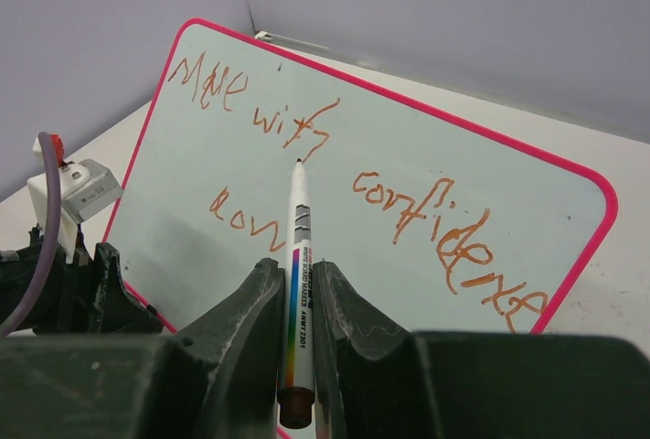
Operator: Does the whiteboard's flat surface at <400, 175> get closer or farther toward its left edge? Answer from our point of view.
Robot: Farther
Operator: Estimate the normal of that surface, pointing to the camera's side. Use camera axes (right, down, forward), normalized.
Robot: [-0.44, -0.02, -0.90]
